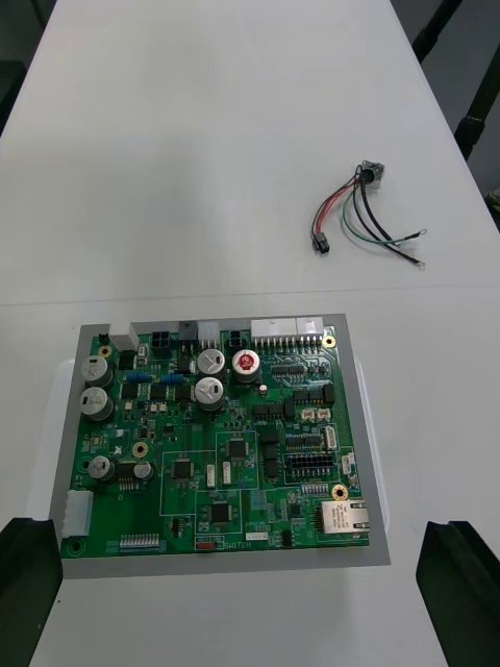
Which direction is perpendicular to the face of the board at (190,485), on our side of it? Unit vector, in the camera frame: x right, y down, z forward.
x=-0.01, y=-0.46, z=-0.89

